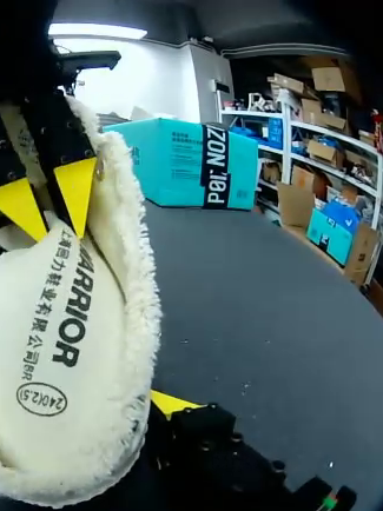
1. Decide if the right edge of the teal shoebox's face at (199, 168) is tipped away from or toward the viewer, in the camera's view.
Away from the viewer.
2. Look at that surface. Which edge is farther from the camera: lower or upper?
The lower edge.
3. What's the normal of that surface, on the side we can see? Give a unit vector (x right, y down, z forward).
x=0.50, y=0.46, z=-0.73
